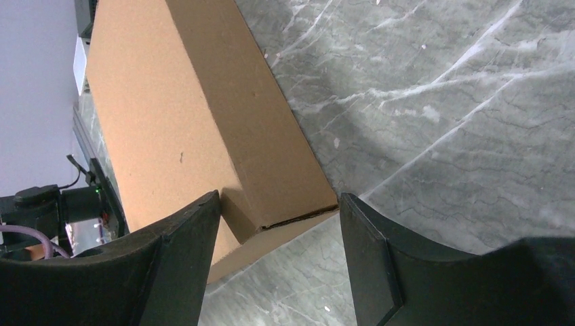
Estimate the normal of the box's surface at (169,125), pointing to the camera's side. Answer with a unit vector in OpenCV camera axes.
x=-0.70, y=0.11, z=-0.70
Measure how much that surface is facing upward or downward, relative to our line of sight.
6° down
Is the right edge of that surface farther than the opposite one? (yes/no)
No
